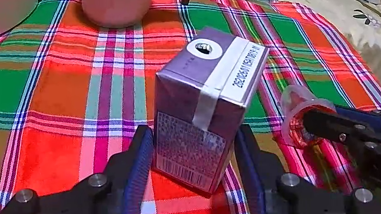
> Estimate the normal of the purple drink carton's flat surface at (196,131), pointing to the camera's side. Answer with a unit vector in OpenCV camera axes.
x=-0.34, y=0.56, z=-0.75
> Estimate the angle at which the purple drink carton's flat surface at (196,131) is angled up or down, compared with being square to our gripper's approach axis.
12 degrees down
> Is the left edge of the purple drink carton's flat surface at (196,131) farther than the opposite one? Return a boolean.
true
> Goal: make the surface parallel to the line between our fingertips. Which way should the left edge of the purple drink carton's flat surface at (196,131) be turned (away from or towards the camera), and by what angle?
turn it 20 degrees towards the camera
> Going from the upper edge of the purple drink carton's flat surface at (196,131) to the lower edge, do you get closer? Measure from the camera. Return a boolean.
false
